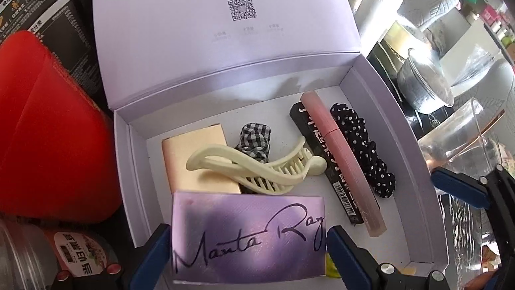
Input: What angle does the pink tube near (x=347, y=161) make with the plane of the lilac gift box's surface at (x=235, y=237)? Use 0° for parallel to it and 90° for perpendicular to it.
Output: 0°
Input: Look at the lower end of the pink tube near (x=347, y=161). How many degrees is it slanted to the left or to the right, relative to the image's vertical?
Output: 27° to the right
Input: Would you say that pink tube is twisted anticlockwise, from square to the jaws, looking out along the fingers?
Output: yes
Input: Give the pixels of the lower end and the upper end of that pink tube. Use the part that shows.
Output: (x=379, y=235) and (x=305, y=92)
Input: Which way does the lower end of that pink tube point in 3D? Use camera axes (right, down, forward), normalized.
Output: x=0.44, y=0.86, z=-0.26
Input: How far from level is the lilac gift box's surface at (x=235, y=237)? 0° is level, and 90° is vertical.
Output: 2°
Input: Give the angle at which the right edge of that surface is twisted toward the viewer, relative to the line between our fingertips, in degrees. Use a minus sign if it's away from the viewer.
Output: -4
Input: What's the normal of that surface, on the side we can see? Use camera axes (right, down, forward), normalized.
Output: x=0.12, y=-0.34, z=-0.93
